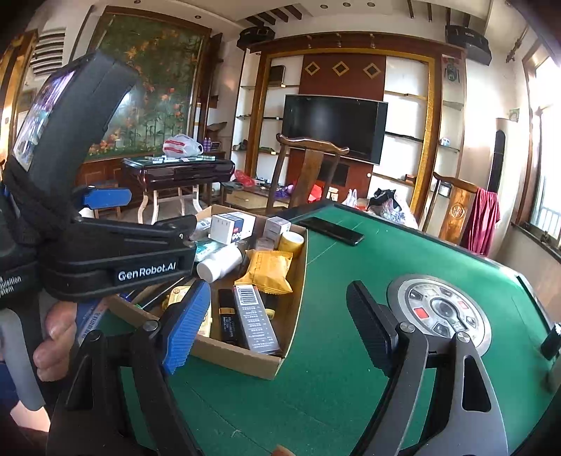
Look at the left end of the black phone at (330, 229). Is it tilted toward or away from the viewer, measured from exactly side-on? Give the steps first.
Ends: left (298, 218); right (362, 241)
Axis, right to left (right, down, forward): (-0.80, -0.31, 0.52)
Result: Away.
